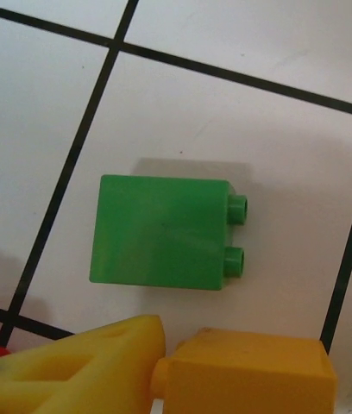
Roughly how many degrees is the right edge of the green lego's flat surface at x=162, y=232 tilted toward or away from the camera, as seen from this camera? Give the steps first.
Normal (right, down, forward): (-0.30, -0.12, -0.95)
Result: 19 deg toward the camera

